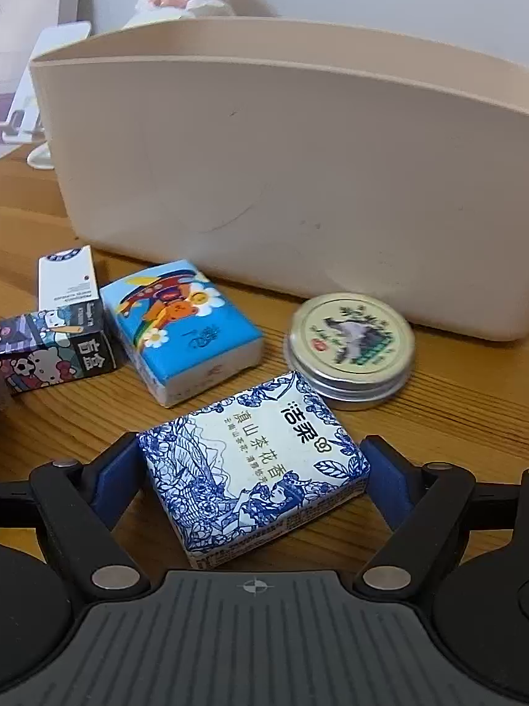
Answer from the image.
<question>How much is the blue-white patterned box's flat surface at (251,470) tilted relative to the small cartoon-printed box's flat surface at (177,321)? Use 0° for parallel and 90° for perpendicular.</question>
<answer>4 deg.</answer>
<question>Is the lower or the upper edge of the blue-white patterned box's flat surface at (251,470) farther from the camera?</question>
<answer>Upper.</answer>
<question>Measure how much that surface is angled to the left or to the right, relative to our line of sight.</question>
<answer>0 deg.</answer>
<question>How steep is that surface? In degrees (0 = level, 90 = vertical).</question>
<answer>4 deg.</answer>
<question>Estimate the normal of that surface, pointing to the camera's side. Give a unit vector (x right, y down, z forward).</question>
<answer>(0.02, -0.64, -0.77)</answer>
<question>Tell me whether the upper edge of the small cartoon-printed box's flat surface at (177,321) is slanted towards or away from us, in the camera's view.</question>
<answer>Away.</answer>
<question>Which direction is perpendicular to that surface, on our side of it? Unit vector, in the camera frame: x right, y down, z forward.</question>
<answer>(0.05, -0.68, -0.73)</answer>
